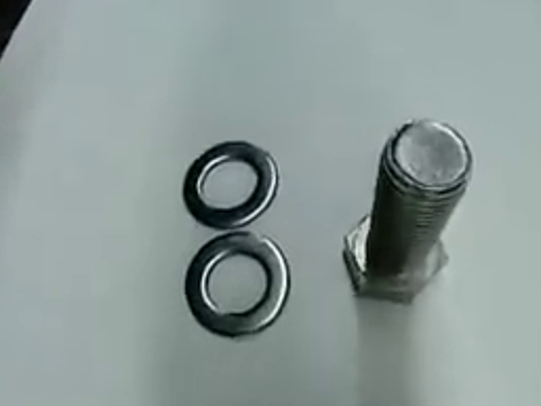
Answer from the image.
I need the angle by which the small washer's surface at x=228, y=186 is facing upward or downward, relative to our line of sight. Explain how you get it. Normal (right, down, forward): [-0.13, -0.46, -0.88]
Result: up by 30 deg
